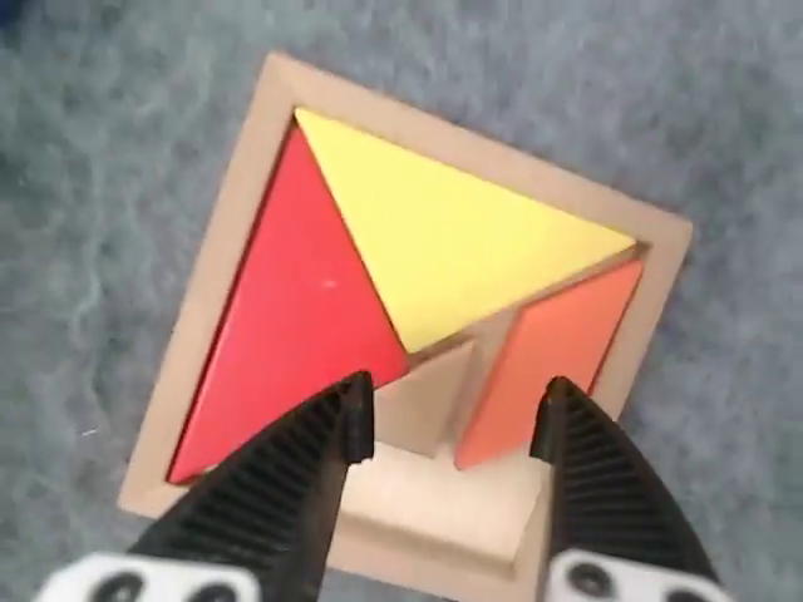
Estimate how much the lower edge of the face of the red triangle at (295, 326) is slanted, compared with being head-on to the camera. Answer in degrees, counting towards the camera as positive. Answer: -9
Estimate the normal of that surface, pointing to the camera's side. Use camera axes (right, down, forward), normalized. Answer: (0.11, 0.11, -0.99)
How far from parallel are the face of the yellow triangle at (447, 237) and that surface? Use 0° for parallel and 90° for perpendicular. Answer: 1°
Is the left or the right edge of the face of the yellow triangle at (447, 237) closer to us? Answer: the left edge
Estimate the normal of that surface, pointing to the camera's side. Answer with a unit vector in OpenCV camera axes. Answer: (0.11, 0.09, -0.99)
